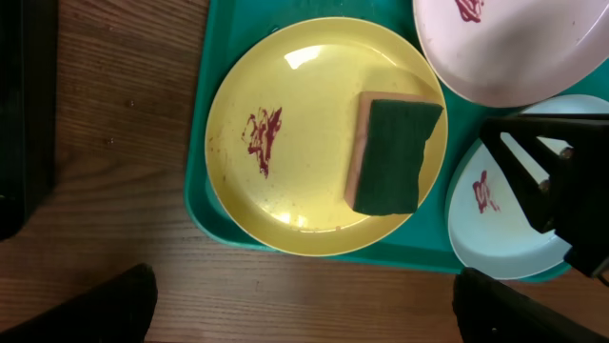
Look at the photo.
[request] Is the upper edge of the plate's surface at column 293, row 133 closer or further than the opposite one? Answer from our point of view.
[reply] Closer
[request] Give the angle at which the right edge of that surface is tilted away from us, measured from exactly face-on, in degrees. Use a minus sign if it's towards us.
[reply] 7
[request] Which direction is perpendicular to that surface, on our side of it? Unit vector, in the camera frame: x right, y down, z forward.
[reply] (0.16, 0.36, -0.92)
